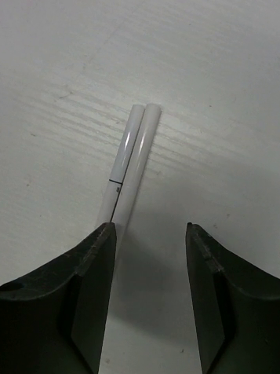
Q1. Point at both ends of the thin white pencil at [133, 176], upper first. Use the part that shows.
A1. [154, 104] and [113, 248]

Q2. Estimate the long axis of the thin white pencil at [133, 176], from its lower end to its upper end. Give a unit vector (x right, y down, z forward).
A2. [0.28, -0.96, -0.03]

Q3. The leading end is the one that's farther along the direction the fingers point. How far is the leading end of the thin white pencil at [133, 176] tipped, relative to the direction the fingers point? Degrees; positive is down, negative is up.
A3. -42

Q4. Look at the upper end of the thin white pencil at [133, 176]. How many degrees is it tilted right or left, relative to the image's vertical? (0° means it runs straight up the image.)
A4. Right by 16 deg.

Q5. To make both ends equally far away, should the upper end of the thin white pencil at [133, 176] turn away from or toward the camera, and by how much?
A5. 0 deg.

